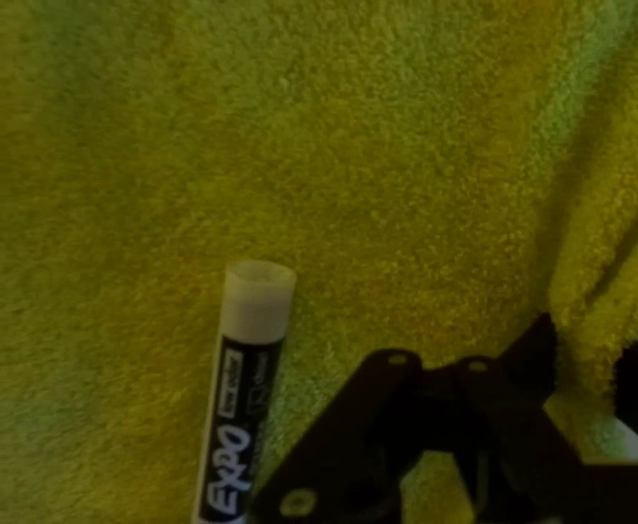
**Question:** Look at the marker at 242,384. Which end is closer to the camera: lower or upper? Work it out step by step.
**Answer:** Ends: upper 263,260; lower 219,523
Axis, lower to upper (right, down, forward): [0.18, -0.92, -0.34]
Result: Upper

